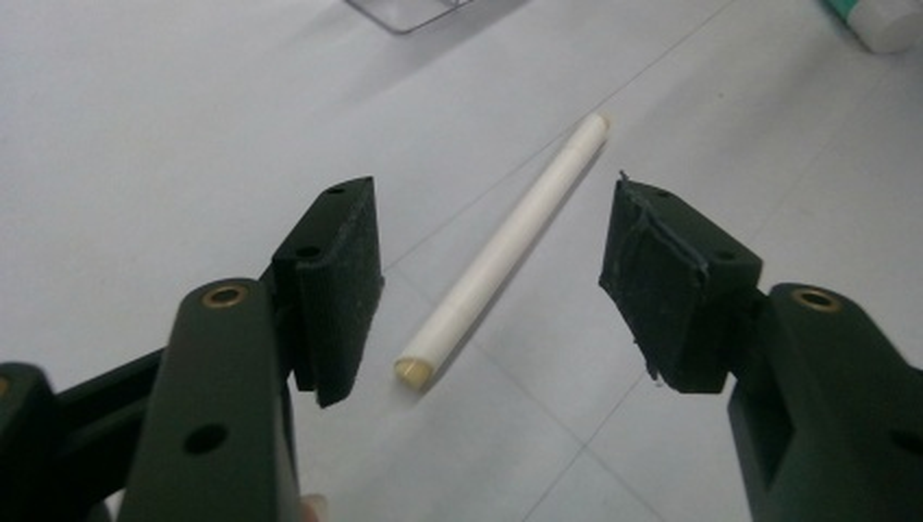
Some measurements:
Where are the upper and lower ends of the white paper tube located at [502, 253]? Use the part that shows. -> [606, 119] and [402, 381]
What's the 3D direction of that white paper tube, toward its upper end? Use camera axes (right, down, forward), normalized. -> x=0.56, y=-0.68, z=0.47
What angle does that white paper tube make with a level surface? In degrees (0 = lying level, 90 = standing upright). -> 2°
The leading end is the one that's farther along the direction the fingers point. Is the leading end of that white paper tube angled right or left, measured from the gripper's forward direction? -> right
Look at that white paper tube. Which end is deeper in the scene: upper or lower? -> upper
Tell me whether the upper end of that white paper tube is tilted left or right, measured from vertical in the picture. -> right
